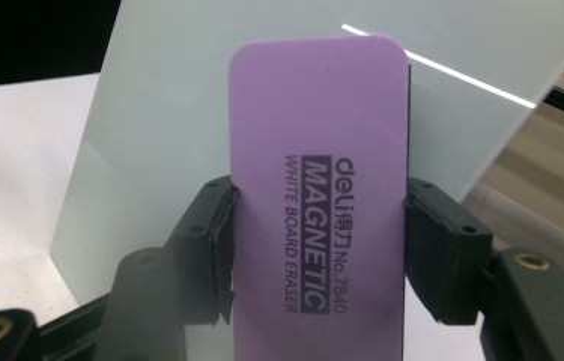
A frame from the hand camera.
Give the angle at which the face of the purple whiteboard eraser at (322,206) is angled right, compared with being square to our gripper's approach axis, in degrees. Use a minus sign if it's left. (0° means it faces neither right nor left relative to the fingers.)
-9
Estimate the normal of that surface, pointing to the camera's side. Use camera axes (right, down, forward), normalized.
x=-0.16, y=0.06, z=-0.99
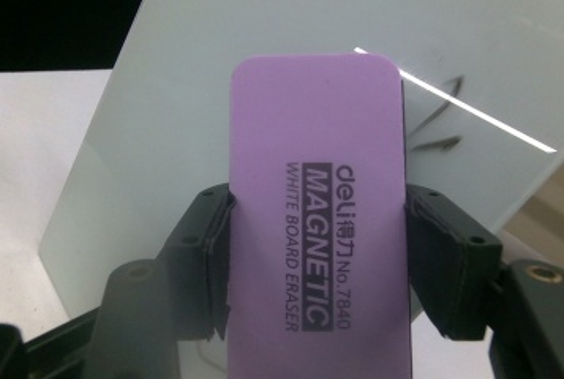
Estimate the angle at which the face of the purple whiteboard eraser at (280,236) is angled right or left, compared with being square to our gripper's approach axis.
6° left
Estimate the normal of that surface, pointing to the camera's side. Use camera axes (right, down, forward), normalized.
x=-0.09, y=-0.17, z=-0.98
